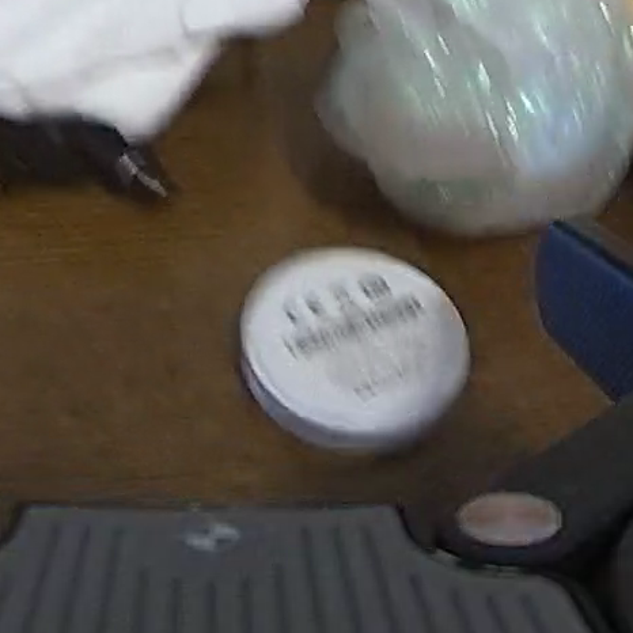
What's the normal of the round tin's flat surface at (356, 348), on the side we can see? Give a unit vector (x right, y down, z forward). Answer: x=0.16, y=-0.46, z=-0.87
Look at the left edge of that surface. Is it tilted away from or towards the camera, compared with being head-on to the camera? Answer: Towards
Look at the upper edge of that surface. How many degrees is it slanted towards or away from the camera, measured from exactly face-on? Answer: Away by 26°
